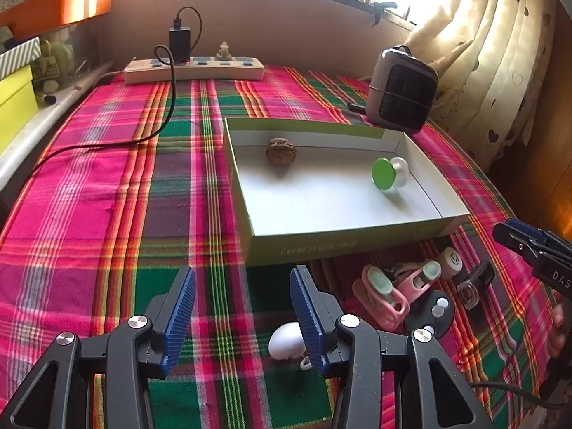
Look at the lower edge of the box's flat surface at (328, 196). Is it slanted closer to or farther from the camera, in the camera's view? Closer to the camera.
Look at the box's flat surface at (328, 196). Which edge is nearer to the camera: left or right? The left edge.
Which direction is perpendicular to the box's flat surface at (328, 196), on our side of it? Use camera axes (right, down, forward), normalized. [0.23, -0.63, -0.74]
